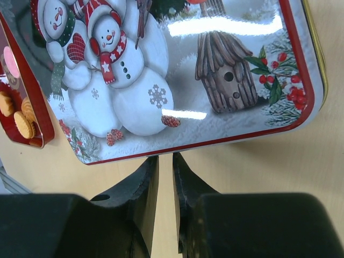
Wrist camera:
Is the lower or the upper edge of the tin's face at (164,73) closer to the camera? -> upper
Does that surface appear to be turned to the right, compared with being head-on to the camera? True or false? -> false
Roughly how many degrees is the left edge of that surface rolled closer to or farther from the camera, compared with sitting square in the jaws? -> farther by 31 degrees
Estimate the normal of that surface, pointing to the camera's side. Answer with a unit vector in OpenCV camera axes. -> [-0.51, 0.38, -0.77]
